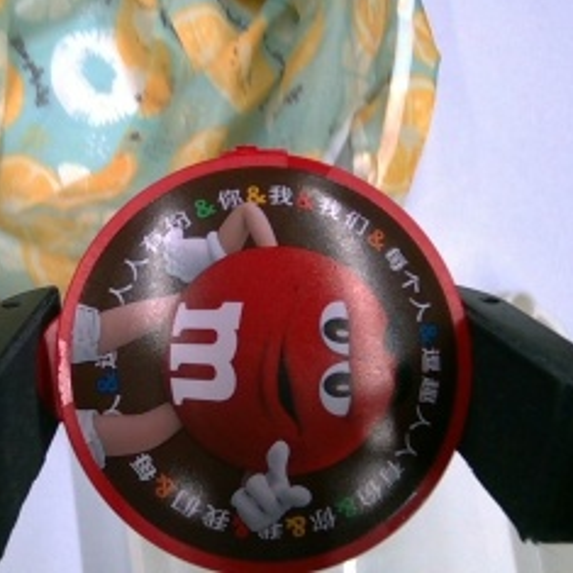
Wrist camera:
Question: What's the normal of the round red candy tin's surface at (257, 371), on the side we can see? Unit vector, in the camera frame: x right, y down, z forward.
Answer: x=0.18, y=0.03, z=-0.98

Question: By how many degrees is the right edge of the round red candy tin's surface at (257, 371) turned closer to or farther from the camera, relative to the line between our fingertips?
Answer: 1 degree farther

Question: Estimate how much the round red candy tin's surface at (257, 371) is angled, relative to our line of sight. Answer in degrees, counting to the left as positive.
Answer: -8

